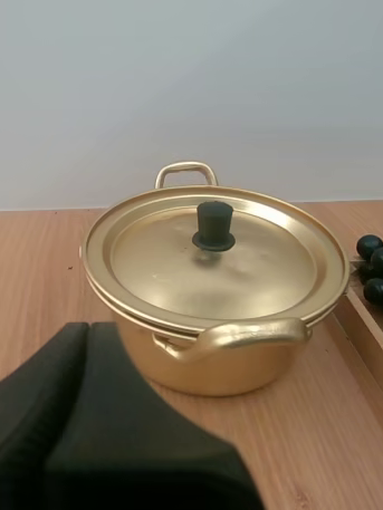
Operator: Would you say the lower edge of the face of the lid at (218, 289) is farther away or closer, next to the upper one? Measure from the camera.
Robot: Closer
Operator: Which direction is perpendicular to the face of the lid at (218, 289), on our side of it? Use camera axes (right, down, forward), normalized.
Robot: [0.07, -0.82, -0.57]
